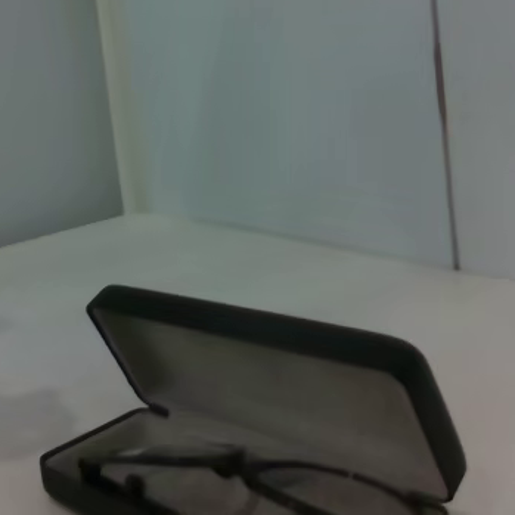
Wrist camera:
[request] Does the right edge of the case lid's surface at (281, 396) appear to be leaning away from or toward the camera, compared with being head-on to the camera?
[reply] toward
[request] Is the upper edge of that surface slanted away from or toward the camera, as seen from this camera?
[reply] toward
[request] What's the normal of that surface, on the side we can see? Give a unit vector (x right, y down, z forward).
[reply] [-0.51, 0.67, -0.55]
